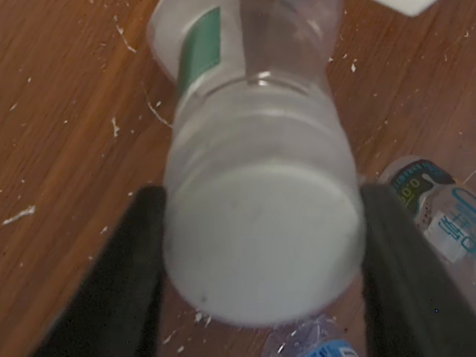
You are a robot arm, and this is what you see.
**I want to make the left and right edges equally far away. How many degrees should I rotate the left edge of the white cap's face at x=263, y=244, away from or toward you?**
Turn it away from me by 5°.

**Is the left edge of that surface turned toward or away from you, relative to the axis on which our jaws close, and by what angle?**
Toward by 3°.

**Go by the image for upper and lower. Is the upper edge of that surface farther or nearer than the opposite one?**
Nearer.

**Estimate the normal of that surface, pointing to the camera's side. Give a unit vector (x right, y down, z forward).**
x=0.03, y=0.57, z=-0.82

